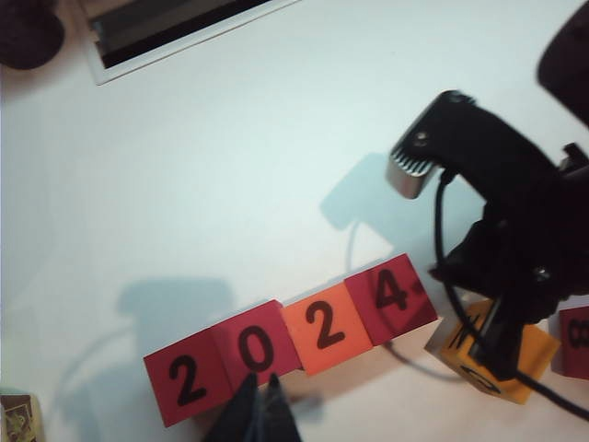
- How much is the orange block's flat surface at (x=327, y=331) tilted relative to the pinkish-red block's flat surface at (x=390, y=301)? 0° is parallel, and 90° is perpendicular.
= 1°
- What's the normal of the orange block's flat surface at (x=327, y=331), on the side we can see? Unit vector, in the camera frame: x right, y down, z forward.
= [-0.08, -0.27, -0.96]
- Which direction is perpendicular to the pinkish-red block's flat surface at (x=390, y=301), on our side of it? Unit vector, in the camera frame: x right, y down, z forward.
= [-0.08, -0.28, -0.96]
